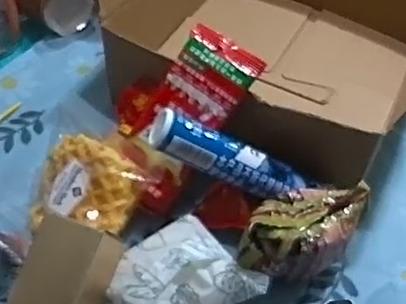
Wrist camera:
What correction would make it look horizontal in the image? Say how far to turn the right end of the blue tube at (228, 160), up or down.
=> turn it 25° up
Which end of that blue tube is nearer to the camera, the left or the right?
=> the left end
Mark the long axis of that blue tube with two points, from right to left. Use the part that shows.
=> (306, 196) and (149, 124)
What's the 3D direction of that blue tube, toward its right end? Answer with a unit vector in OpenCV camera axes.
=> (0.86, 0.39, 0.32)
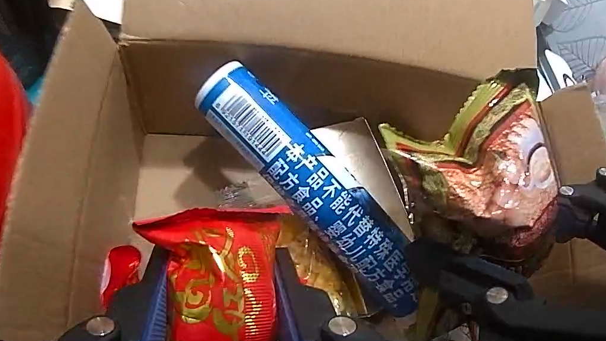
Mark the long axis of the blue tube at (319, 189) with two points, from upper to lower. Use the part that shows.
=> (209, 76) and (422, 307)
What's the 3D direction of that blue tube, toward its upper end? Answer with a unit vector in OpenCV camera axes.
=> (-0.69, -0.73, -0.05)
